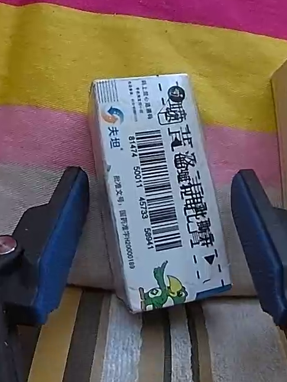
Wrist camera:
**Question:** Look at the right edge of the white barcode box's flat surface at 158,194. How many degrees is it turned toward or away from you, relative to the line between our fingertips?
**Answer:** 11 degrees away from me

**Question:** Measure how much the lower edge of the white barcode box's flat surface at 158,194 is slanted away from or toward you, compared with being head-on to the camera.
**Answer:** 5 degrees toward me

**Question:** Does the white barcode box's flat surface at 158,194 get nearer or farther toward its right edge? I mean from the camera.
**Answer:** farther

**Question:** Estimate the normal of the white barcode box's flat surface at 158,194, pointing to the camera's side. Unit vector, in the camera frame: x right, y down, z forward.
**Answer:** [0.17, -0.10, -0.98]

